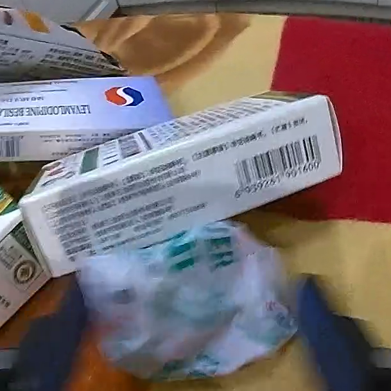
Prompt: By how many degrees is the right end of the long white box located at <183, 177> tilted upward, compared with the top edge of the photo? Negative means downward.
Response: 17

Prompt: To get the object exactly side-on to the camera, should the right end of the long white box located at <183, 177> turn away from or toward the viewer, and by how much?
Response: turn it toward the viewer by 10 degrees

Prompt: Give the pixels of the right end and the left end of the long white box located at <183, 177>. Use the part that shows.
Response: <340, 127> and <25, 226>

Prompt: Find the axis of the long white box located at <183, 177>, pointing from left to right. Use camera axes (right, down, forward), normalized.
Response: x=0.94, y=-0.30, z=0.17

